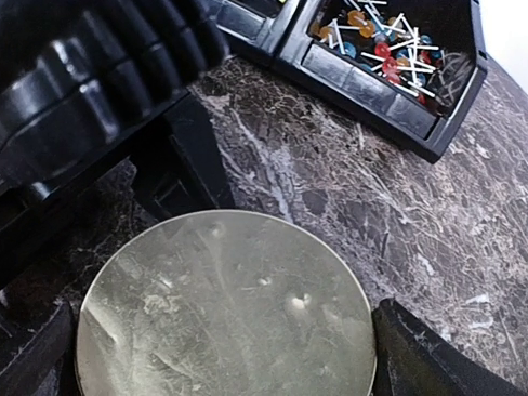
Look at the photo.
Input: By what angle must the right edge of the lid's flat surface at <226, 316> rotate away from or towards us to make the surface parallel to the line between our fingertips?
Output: turn it 3° towards us
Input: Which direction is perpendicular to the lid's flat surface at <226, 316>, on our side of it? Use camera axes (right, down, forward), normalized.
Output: [0.13, -0.44, -0.89]
